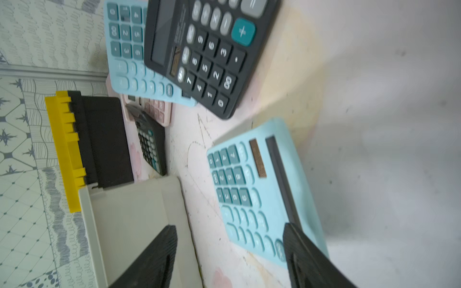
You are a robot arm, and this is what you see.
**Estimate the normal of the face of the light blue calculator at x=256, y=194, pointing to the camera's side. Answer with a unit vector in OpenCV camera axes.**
[-0.79, 0.19, -0.58]

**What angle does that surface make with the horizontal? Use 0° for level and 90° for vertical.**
8 deg.

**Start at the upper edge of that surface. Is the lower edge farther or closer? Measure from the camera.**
Farther.

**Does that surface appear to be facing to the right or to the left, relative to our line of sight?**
Left.

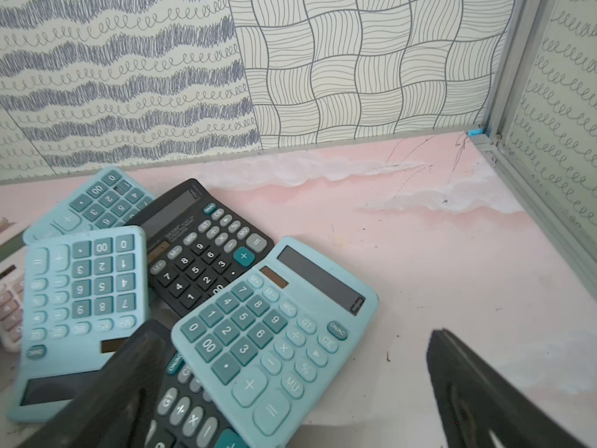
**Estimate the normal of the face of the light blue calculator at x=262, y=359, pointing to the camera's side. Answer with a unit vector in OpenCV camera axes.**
[0.06, -0.79, -0.61]

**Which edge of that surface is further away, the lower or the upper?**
Upper.

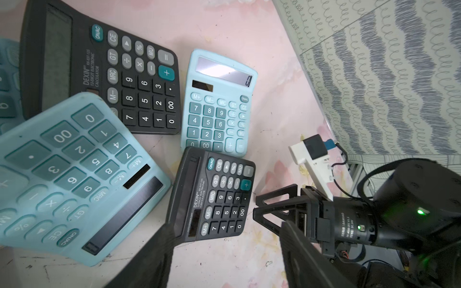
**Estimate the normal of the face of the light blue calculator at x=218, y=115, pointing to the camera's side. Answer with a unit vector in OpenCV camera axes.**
[0.51, 0.09, -0.85]

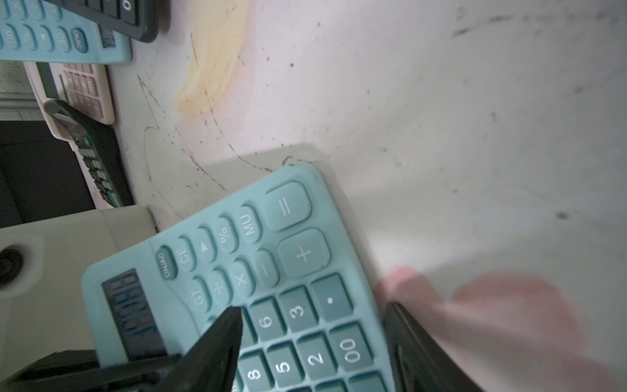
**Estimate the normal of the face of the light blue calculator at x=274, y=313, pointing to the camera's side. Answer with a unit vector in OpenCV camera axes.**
[-0.23, 0.08, -0.97]

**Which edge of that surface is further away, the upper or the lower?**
Lower.

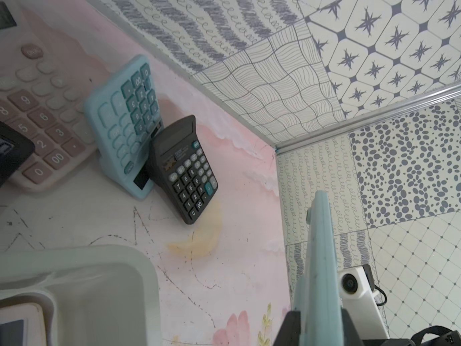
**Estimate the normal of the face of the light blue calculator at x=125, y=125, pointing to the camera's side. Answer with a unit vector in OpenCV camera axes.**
[0.96, 0.22, -0.16]

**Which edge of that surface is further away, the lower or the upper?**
Lower.

